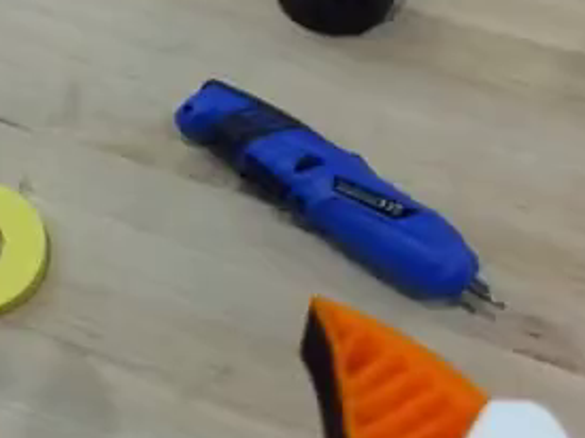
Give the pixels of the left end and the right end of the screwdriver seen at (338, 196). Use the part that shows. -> (193, 89) and (496, 312)
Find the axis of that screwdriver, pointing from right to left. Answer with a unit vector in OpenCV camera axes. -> x=-0.77, y=-0.61, z=0.18
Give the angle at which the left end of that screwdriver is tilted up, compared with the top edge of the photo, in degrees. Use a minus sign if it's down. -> 36
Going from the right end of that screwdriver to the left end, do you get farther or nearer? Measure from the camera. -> farther
